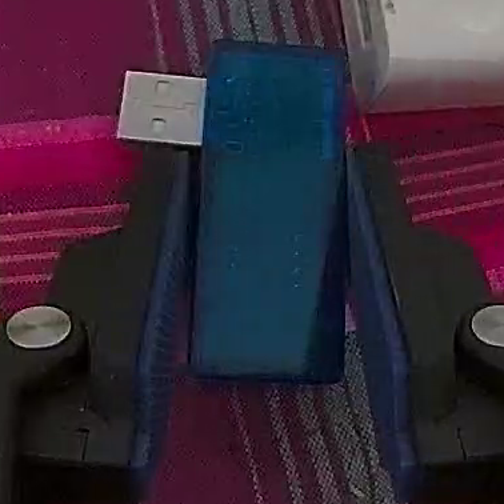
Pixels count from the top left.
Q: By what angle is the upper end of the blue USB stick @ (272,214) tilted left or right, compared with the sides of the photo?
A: 1° left.
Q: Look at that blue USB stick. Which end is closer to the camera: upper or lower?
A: The lower end.
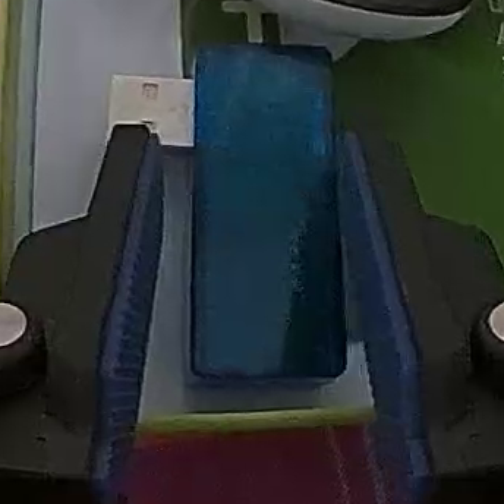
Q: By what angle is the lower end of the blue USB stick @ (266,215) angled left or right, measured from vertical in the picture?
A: 1° right.
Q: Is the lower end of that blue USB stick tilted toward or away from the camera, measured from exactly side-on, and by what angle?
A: 19° toward the camera.
